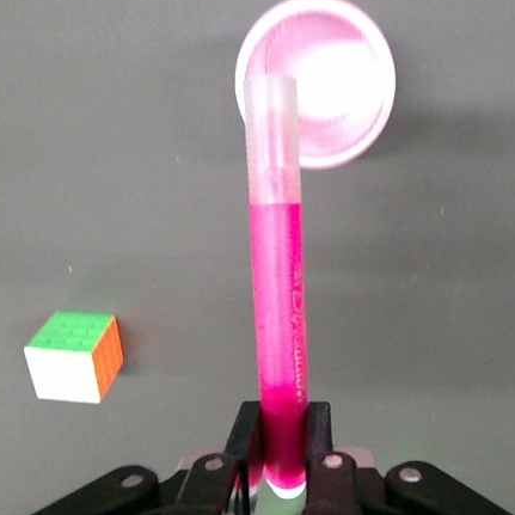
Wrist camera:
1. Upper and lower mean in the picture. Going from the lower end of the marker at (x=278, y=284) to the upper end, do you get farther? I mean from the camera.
No
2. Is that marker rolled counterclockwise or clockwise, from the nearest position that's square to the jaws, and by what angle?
1° CCW
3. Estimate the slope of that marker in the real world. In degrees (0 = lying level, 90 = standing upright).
21°
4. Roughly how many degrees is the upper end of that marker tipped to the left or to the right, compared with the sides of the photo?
3° left
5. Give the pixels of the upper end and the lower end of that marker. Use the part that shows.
(x=268, y=74) and (x=288, y=497)
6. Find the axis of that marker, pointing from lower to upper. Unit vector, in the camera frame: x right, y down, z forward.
(-0.05, -0.99, -0.12)
